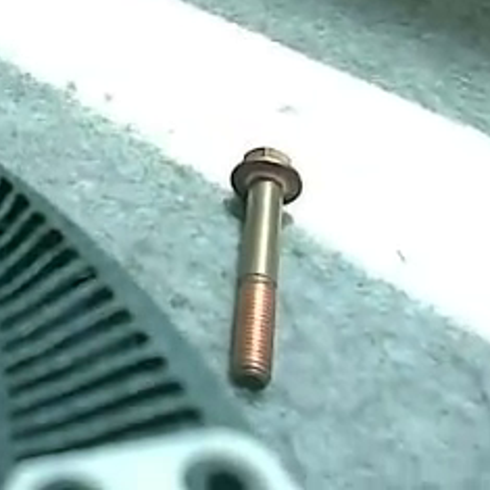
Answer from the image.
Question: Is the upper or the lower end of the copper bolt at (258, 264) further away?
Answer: Upper

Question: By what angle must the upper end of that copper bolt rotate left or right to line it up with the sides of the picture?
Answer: Turn it left by 4°

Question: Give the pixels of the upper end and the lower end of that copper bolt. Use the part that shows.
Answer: (267, 148) and (249, 387)

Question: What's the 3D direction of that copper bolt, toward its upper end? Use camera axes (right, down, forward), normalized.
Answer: [0.10, -0.78, 0.62]

